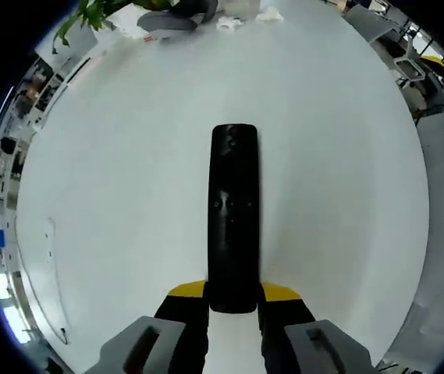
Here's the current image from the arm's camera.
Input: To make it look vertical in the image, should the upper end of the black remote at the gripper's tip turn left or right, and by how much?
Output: turn it left by 1 deg
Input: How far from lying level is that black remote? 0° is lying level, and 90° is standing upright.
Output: 1 deg
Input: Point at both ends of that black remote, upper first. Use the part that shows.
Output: (237,124) and (233,313)
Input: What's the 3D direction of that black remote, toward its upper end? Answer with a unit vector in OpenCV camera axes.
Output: [0.04, -0.97, 0.22]
